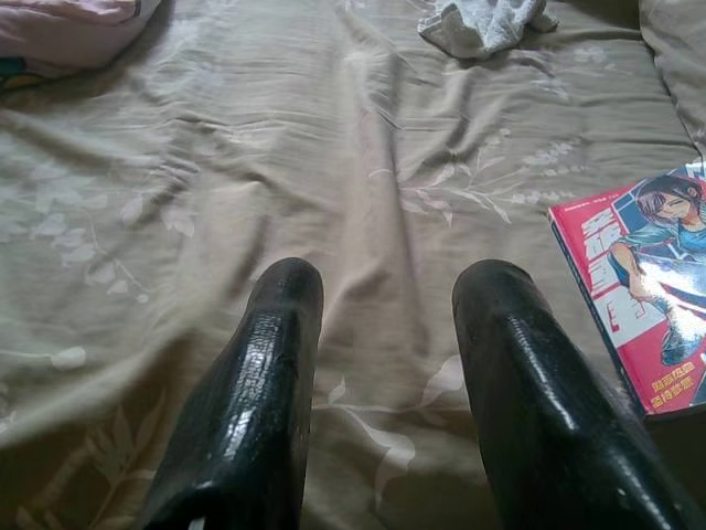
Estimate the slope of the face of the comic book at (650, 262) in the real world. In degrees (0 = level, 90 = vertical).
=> 34 degrees
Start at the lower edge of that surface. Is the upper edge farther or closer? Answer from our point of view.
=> Farther
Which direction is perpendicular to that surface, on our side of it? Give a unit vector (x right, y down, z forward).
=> (-0.51, -0.60, -0.62)
